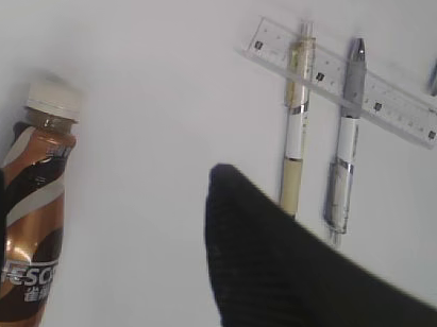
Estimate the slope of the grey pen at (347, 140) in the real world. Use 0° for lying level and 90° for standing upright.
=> 0 deg
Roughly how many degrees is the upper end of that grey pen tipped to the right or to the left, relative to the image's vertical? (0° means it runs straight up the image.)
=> To the right by 9 deg
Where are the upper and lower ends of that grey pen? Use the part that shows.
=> (362, 38) and (331, 243)
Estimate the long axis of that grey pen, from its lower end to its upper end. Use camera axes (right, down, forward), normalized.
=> (0.15, -0.97, -0.20)
